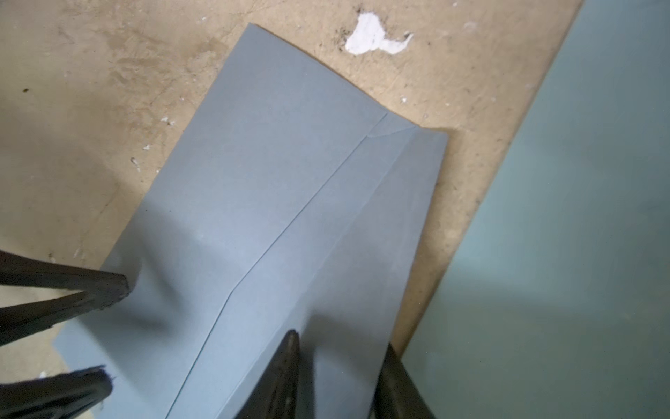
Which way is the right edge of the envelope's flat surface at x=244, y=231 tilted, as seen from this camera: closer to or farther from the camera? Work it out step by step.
Normal (right, down, forward): [-0.26, -0.13, -0.96]
Result: Closer
